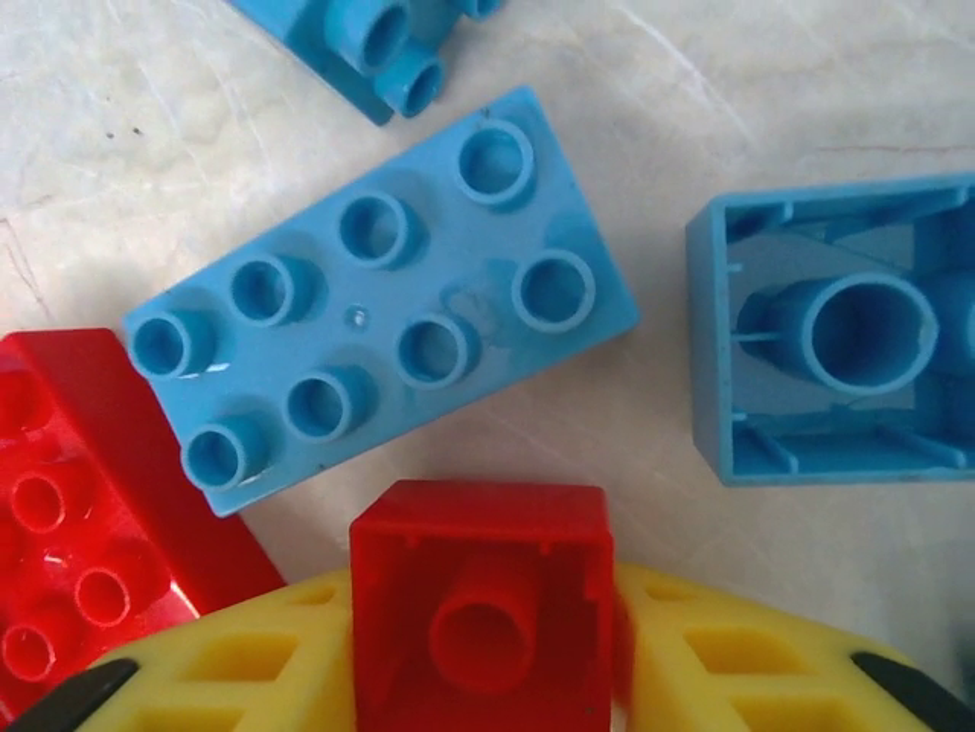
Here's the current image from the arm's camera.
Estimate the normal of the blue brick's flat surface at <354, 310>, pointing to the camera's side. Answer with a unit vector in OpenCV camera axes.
(-0.16, 0.12, -0.98)

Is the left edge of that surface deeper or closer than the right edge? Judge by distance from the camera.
Deeper.

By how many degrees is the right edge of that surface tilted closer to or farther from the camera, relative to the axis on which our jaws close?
Closer to the camera by 10°.

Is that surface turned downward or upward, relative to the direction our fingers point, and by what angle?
Upward by 19°.

